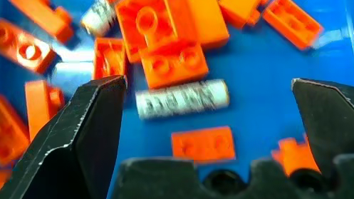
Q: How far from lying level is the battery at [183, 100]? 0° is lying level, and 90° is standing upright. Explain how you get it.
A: Ends: right [228, 92]; left [137, 108]
Axis, left to right (right, down, forward): [0.98, -0.17, 0.11]
Up: [0.07, -0.15, -0.99]
Result: 0 degrees
